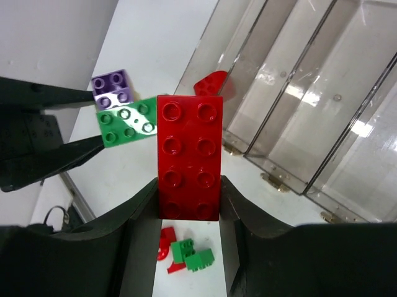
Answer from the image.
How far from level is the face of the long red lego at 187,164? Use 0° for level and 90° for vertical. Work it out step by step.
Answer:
Normal (right, down, forward): x=-0.07, y=0.19, z=-0.98
Up: x=-0.62, y=-0.09, z=-0.78
Result: 38 deg.
